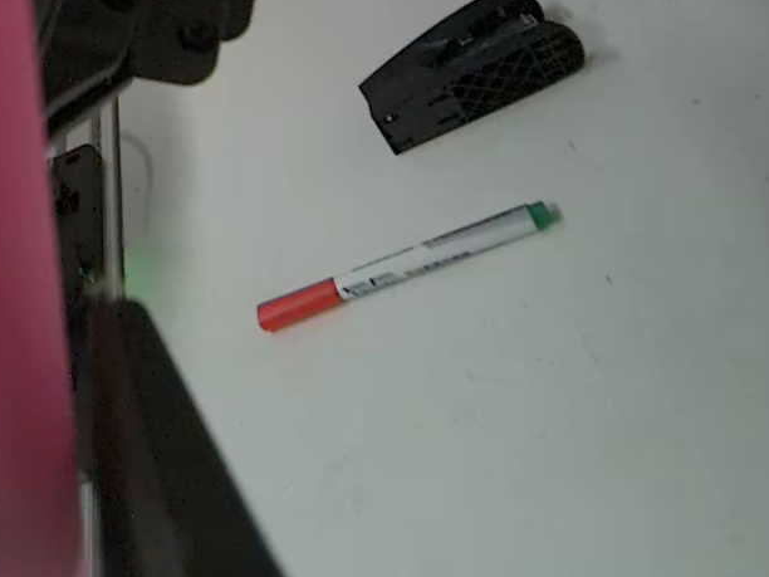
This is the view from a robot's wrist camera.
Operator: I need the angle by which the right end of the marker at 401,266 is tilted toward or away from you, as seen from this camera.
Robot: toward me by 7°
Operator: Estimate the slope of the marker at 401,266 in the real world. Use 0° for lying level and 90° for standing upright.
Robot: 0°
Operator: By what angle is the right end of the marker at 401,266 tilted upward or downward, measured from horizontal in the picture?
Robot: upward by 21°
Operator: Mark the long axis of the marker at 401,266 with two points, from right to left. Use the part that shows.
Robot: 556,207 and 258,320
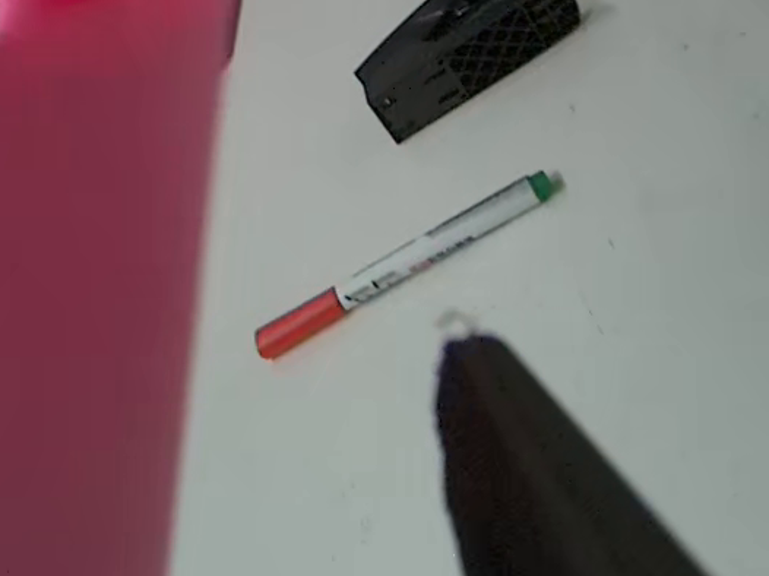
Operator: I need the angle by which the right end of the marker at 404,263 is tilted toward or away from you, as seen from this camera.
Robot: toward me by 9°
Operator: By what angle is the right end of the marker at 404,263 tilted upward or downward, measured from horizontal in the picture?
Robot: upward by 30°
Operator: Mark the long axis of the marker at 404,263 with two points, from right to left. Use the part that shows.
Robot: 554,176 and 256,348
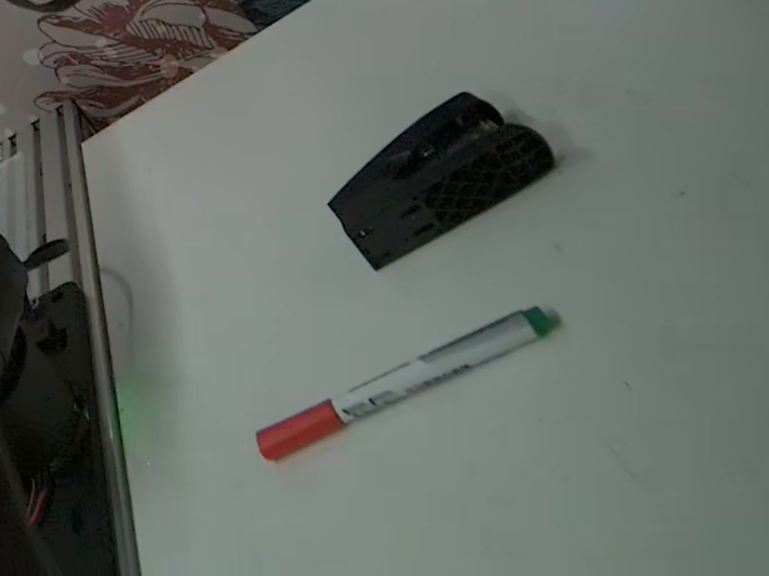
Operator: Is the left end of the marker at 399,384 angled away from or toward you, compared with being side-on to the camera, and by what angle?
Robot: away from me by 6°
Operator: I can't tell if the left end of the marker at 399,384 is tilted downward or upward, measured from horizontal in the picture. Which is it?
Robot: downward
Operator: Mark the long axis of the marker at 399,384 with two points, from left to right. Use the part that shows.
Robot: 258,451 and 554,311
